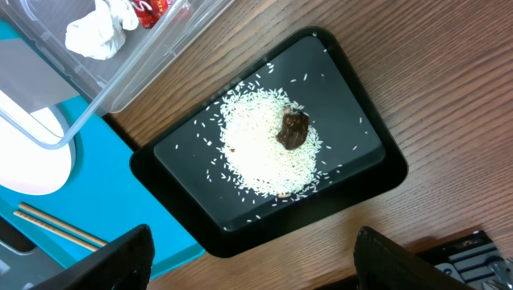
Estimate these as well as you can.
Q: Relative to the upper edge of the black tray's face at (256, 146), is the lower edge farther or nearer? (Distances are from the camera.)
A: Farther.
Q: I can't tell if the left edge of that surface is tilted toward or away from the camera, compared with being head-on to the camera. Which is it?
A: Away.
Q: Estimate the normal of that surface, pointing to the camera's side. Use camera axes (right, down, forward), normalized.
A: [-0.15, 0.43, -0.89]
